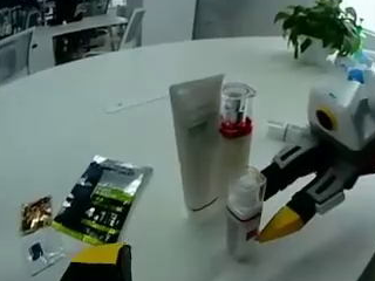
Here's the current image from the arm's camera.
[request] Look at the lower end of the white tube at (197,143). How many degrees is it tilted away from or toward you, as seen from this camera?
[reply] 35° away from me
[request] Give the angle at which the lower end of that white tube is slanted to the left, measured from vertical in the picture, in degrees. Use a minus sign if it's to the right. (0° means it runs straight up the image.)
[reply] -2
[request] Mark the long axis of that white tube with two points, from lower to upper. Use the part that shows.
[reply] (202,210) and (197,75)
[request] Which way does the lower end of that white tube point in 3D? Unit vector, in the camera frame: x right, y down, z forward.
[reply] x=0.05, y=0.85, z=0.52
